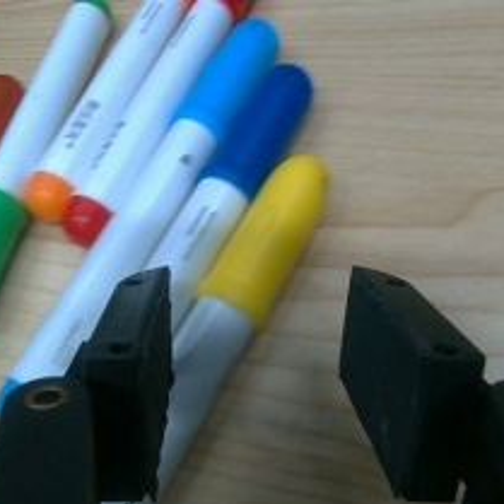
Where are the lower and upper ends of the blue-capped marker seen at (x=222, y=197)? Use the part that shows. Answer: (x=153, y=316) and (x=298, y=67)
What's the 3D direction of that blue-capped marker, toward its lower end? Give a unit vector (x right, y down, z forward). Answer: (-0.41, 0.79, -0.46)
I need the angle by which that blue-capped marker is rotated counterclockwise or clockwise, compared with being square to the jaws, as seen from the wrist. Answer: Clockwise by 34 degrees
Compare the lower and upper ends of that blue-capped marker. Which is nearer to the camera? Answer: The lower end
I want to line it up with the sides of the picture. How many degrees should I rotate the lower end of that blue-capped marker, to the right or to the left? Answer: Turn it to the right by 30 degrees
